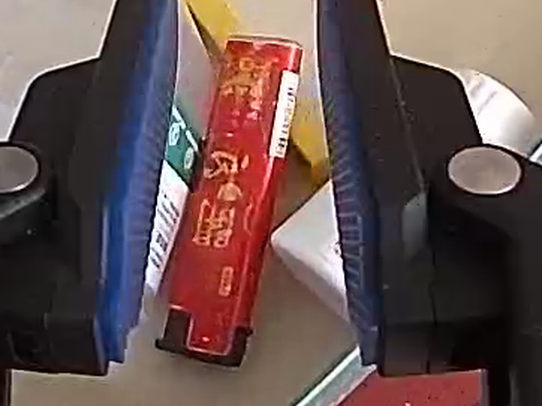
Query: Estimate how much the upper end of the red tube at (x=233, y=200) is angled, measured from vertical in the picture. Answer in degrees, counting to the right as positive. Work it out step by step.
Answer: Ends: upper (x=265, y=36); lower (x=198, y=362)
Result: 12
